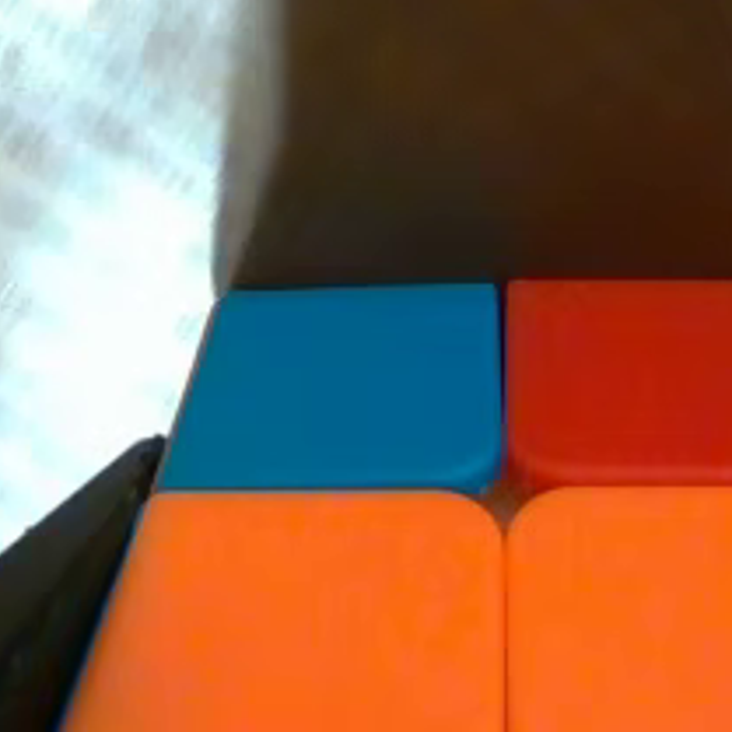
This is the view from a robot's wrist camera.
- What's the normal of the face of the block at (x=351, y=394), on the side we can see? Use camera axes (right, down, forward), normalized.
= (-0.08, -0.75, -0.66)
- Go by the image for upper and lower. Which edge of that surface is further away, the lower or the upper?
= upper
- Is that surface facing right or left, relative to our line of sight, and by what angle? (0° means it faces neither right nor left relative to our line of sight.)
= 7 degrees left
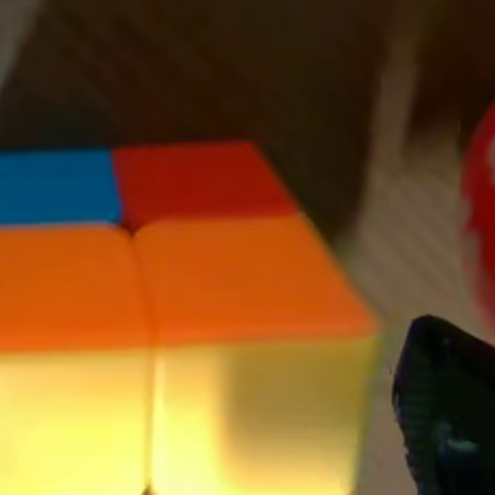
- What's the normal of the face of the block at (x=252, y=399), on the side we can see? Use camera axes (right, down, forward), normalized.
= (0.24, 0.53, -0.82)
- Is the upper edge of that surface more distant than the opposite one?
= no
